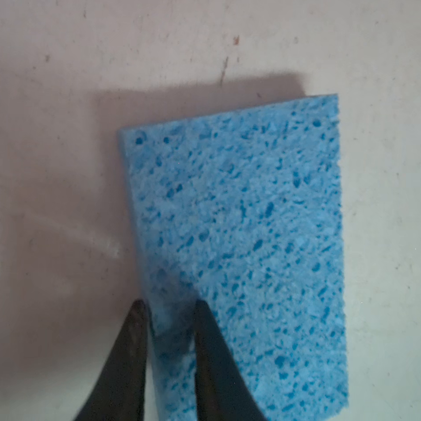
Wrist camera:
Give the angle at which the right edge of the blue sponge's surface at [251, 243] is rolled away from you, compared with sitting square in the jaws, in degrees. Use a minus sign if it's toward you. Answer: 17
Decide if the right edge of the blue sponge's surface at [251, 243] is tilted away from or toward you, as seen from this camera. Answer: away from me
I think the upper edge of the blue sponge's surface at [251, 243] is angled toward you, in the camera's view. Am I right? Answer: yes
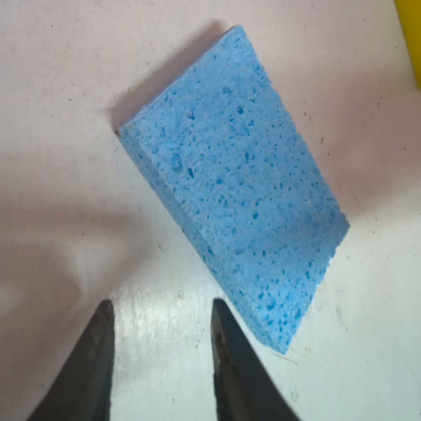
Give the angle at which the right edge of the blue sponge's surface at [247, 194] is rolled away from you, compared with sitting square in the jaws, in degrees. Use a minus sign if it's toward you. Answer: 28
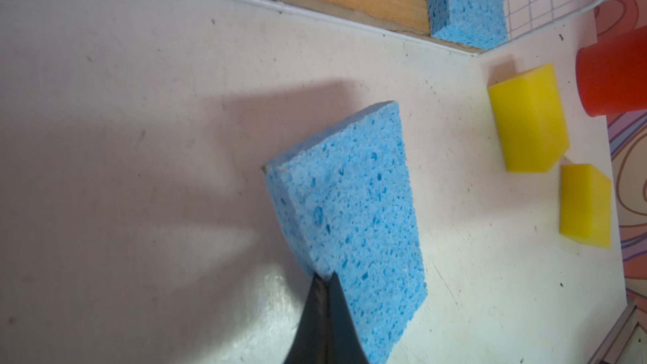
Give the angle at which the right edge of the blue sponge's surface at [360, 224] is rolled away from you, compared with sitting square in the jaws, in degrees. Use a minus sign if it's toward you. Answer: 39
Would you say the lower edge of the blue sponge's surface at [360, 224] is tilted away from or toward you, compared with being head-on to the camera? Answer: away from me
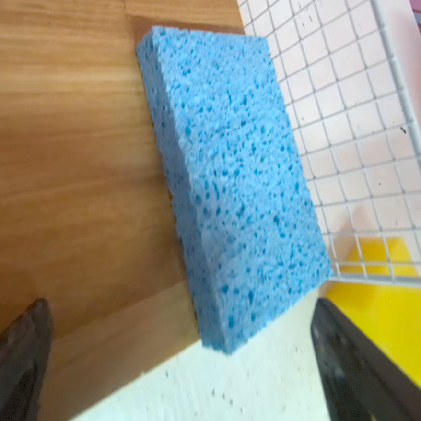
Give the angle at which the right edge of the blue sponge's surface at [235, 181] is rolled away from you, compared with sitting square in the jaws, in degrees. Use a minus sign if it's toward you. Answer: 35
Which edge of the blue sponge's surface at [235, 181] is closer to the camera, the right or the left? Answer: the left edge
